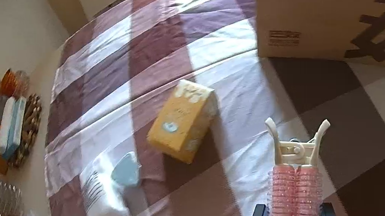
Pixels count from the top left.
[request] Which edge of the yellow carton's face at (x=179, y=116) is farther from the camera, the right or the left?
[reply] Left.
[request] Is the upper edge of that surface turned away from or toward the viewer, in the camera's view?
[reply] Away.
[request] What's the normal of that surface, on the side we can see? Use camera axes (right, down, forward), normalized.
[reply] [-0.28, -0.49, -0.83]
